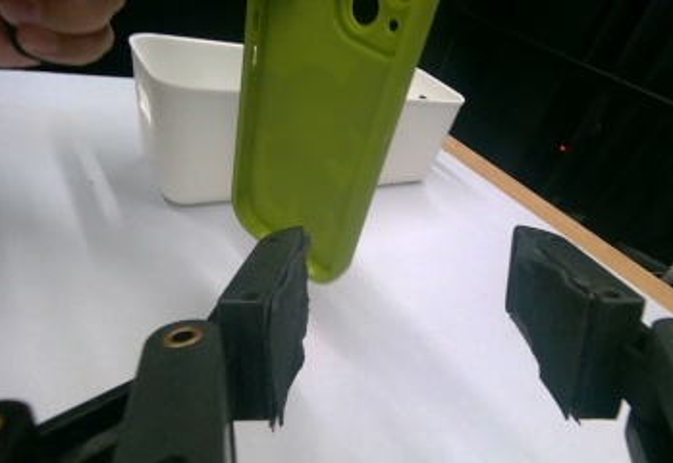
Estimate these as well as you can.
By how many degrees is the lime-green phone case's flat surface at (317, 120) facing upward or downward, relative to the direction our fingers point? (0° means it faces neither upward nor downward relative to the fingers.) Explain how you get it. Normal (right, down, forward): [-0.67, 0.31, -0.67]
Fingers: [0.07, -0.31, 0.95]
Result: Downward by 6°
